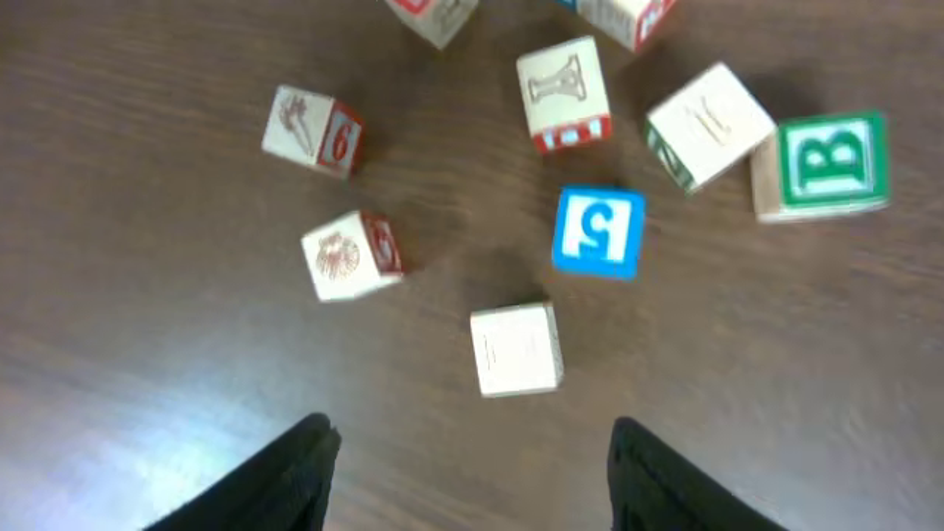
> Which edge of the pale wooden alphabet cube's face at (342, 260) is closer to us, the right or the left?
The right edge.
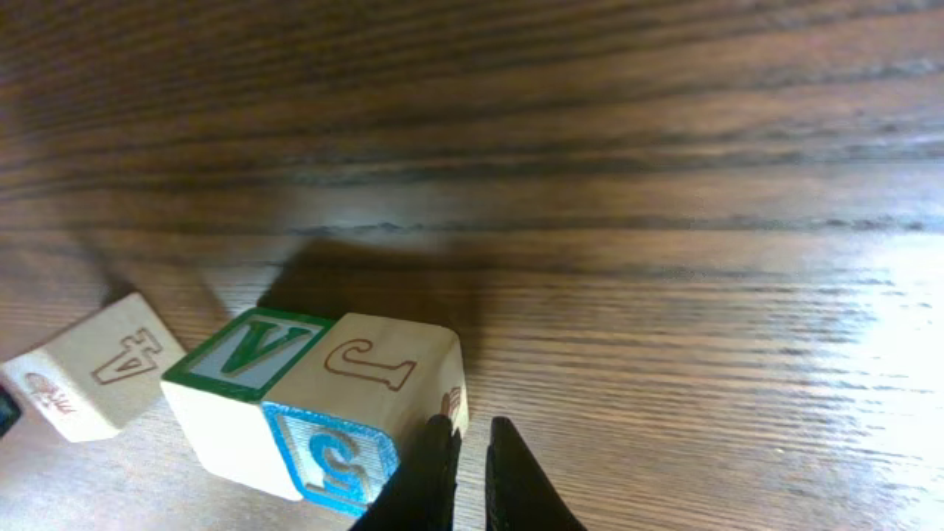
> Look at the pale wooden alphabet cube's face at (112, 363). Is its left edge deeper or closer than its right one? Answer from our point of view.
Closer.
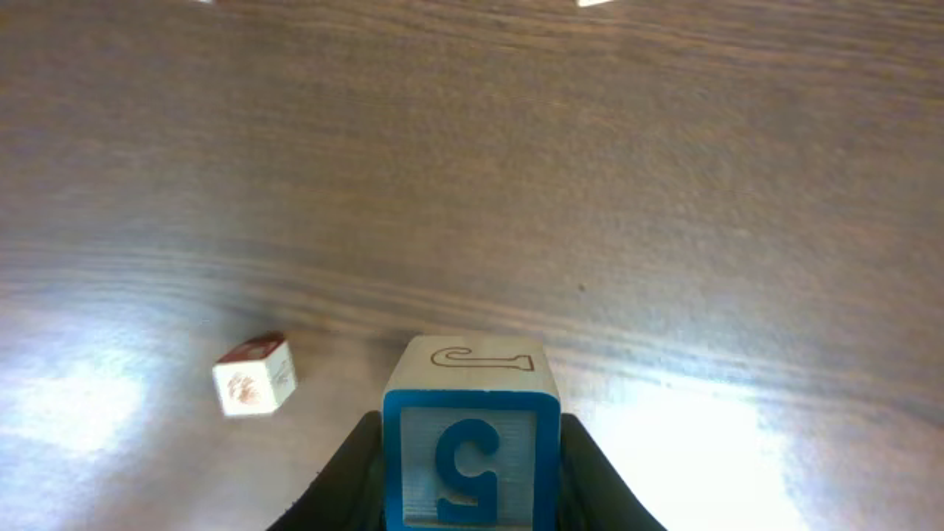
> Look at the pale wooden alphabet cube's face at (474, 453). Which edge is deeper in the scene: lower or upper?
The lower edge.
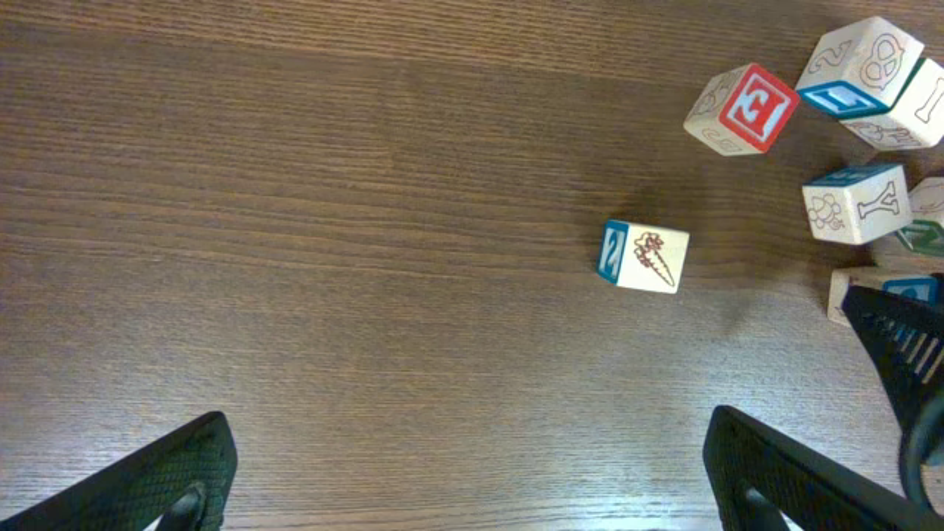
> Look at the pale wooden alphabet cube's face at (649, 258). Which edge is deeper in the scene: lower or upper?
The lower edge.
